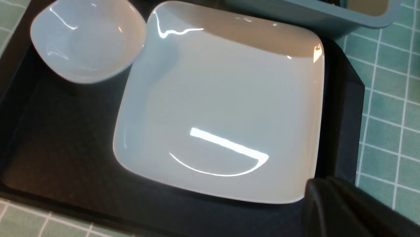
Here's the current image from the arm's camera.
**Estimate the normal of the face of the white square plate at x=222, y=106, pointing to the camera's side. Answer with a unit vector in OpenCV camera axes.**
[0.07, -0.31, -0.95]

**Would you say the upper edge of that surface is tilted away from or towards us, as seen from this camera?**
away

